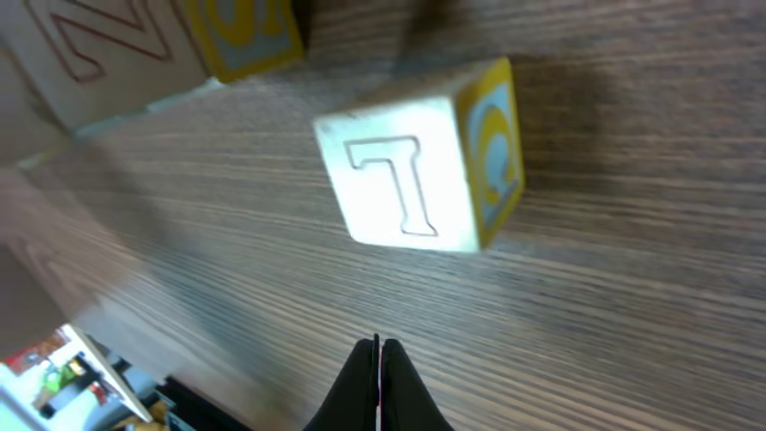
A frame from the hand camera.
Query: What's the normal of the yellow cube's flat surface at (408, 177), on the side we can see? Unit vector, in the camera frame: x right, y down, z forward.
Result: x=-0.51, y=0.49, z=-0.71
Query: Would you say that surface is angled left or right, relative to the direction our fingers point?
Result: left
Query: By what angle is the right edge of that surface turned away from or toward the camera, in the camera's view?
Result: toward the camera by 30 degrees
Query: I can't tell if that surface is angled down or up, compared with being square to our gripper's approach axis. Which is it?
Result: down
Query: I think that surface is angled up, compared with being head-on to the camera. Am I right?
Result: no
